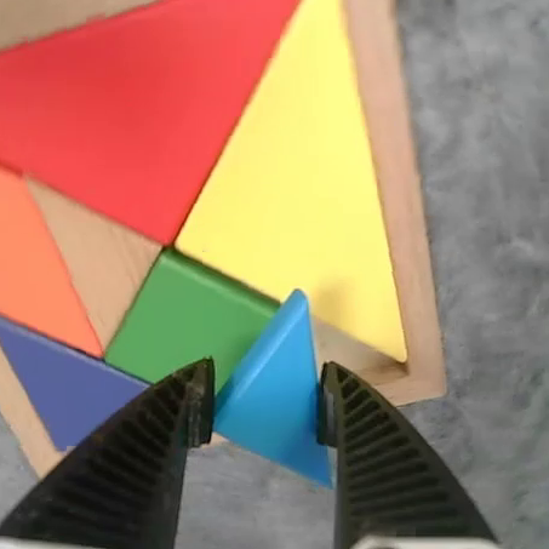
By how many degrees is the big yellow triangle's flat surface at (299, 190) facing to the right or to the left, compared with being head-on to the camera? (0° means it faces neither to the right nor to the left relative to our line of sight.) 10 degrees right
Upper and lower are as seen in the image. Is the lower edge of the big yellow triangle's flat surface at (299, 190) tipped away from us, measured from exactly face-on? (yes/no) Yes
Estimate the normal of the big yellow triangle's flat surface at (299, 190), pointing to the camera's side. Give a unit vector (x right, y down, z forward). [0.12, 0.45, -0.88]
